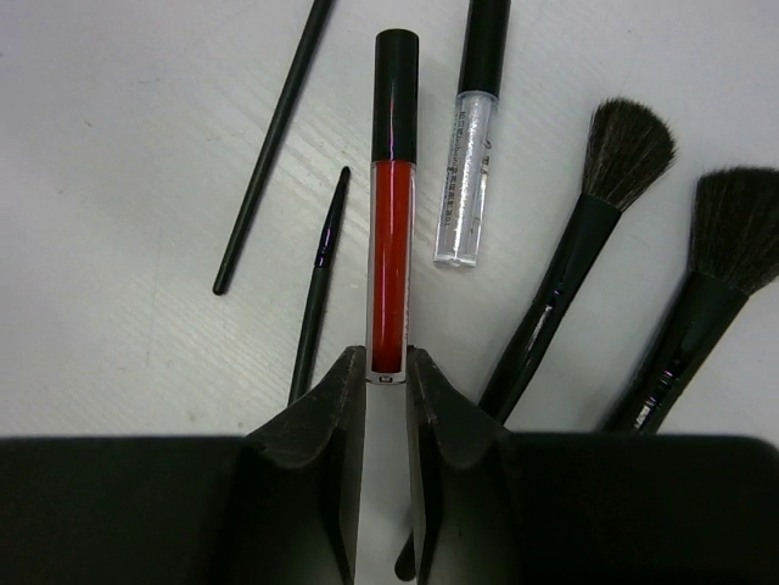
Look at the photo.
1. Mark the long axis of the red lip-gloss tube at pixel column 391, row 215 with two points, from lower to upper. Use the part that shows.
column 387, row 383 and column 396, row 29
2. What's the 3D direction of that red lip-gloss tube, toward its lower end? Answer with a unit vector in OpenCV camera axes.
[-0.03, 0.99, 0.16]
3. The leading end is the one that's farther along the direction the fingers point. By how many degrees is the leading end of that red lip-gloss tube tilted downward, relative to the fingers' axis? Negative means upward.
-50
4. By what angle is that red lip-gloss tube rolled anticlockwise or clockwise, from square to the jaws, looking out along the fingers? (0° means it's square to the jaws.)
3° clockwise
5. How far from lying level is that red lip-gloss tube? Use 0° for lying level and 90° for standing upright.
10°
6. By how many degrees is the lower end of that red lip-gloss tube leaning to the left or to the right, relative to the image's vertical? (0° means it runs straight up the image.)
2° to the left
